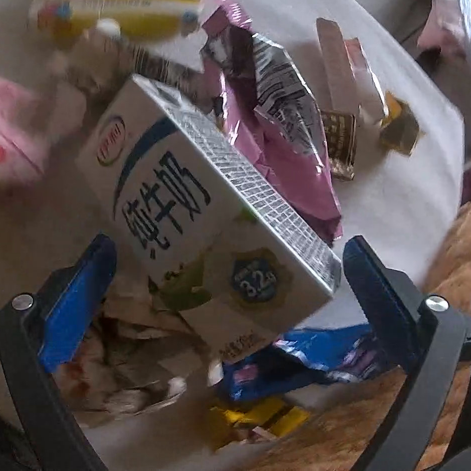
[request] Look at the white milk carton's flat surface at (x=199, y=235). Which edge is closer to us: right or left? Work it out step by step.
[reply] Normal (right, down, forward): (-0.33, 0.22, -0.92)
Result: Right
